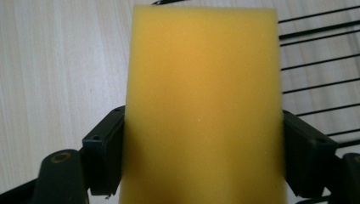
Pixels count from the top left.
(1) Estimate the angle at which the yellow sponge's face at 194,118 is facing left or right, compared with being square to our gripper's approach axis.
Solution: 1 degree right
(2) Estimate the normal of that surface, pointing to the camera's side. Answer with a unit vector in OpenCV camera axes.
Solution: [0.02, -0.03, -1.00]
